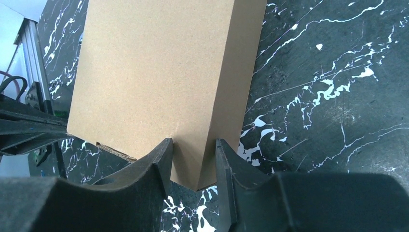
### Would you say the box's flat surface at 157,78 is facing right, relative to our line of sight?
no

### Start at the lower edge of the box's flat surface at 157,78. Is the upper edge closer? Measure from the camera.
no

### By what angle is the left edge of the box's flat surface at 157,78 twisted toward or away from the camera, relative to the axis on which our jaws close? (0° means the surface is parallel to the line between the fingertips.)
31° away from the camera

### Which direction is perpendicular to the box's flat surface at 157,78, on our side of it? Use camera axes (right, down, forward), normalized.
(-0.51, -0.08, -0.86)

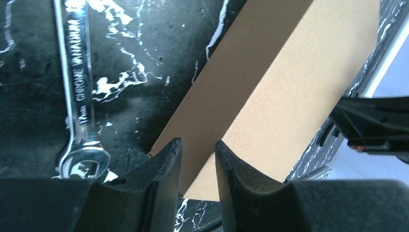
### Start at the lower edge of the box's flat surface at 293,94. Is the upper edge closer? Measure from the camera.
yes

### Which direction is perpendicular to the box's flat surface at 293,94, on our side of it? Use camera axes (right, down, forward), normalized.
(0.61, 0.43, -0.66)

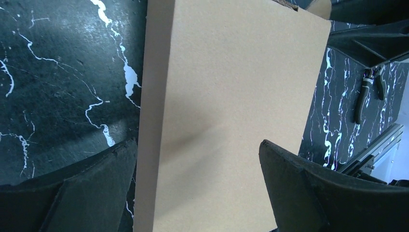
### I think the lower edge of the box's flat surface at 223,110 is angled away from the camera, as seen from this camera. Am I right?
yes

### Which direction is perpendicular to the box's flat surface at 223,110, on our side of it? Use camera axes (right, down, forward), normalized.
(0.53, 0.26, -0.81)

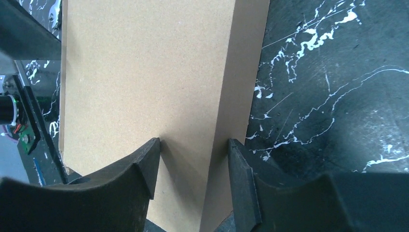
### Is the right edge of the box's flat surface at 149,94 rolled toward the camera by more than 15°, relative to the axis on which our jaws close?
yes

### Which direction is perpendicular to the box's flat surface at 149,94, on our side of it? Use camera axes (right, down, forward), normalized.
(-0.53, 0.06, -0.85)

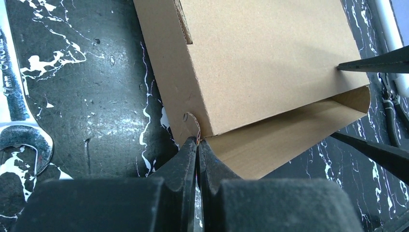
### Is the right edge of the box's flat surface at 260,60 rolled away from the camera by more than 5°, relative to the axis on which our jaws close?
yes

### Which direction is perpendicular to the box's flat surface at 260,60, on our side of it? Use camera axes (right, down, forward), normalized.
(0.51, -0.19, -0.84)

